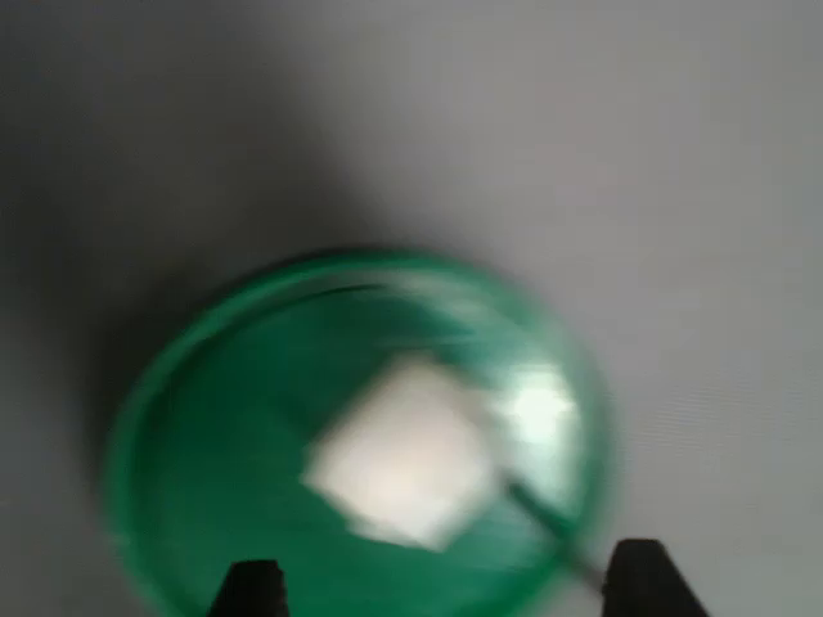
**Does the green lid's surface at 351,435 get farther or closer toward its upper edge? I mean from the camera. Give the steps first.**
Normal (right, down, forward): (0.14, 0.35, -0.93)
Result: Closer.

